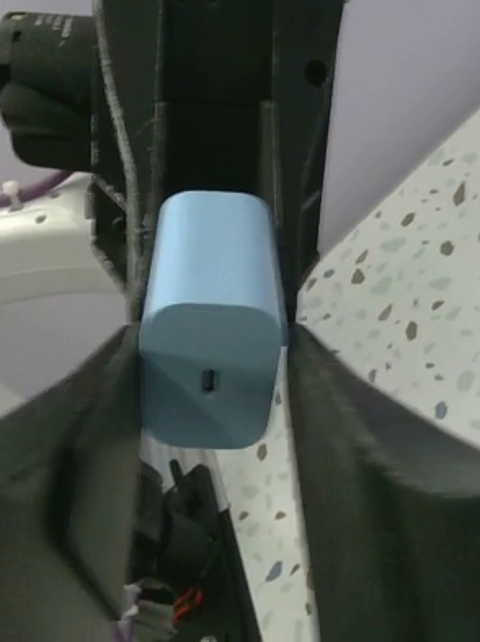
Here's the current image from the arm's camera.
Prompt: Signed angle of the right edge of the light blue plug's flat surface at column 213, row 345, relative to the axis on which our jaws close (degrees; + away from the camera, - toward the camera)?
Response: 0

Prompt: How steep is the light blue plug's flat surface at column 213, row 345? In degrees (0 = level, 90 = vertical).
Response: 86 degrees

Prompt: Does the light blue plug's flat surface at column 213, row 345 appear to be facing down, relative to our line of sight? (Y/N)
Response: Y

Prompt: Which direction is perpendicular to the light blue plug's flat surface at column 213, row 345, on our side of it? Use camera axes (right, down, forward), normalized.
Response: [0.01, 0.65, -0.76]

